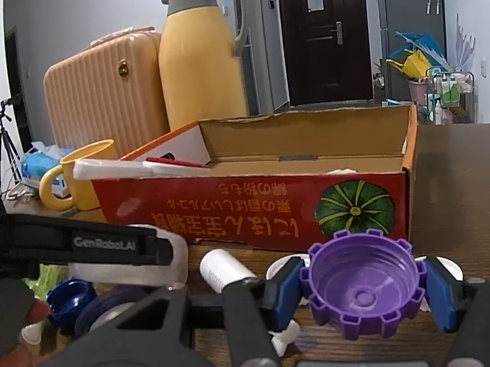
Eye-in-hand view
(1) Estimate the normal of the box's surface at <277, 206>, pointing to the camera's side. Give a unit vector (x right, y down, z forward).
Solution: [-0.43, 0.45, -0.79]
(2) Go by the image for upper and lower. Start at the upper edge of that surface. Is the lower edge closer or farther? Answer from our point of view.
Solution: farther
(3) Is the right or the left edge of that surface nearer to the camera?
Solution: the right edge
